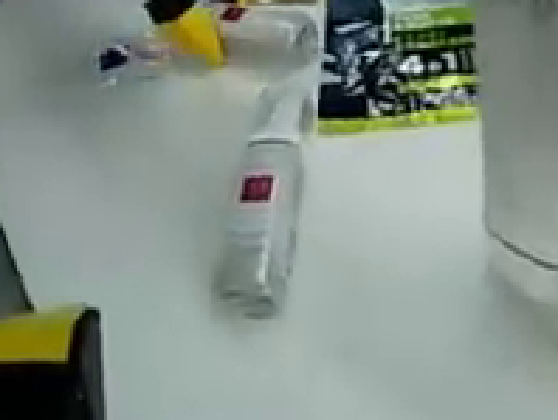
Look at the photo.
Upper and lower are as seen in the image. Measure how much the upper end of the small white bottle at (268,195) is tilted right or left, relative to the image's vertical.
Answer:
11 deg right
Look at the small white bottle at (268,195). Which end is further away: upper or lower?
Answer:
Upper
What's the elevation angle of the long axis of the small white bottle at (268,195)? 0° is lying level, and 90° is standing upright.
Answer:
2 deg
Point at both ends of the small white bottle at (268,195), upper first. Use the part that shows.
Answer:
(292,77) and (246,314)
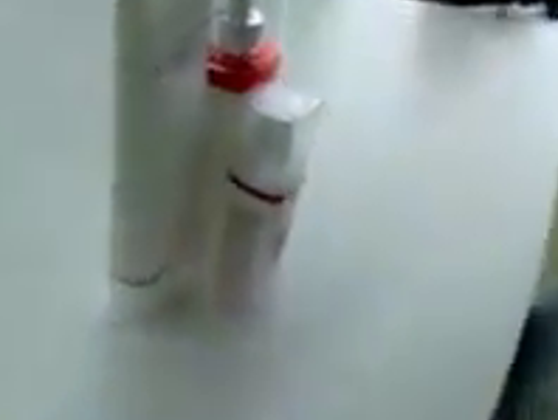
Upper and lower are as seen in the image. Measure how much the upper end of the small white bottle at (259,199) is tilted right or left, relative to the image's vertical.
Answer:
14 deg right
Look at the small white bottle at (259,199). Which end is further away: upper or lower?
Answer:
Lower
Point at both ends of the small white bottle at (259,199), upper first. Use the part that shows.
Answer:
(286,86) and (229,312)
